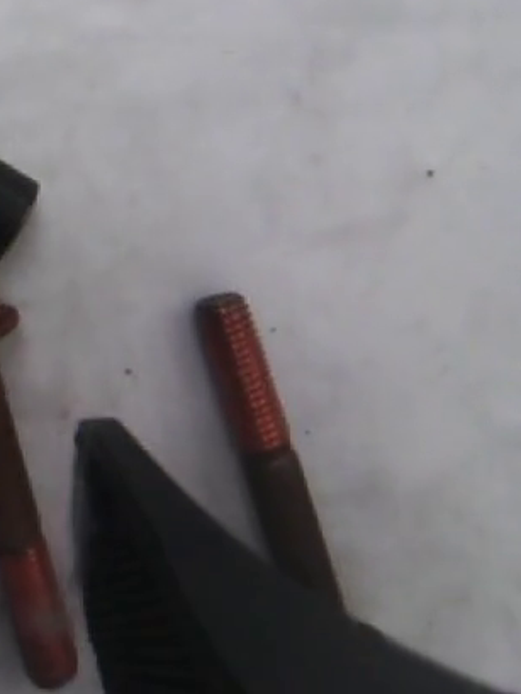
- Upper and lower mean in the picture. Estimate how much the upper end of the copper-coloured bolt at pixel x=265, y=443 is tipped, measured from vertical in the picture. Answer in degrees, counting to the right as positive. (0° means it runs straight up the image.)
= -18
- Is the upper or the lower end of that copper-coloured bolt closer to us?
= Upper.
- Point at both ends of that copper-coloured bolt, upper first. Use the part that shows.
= x=217, y=295 and x=319, y=609
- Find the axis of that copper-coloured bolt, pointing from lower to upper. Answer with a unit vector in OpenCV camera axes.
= [-0.27, -0.94, -0.22]
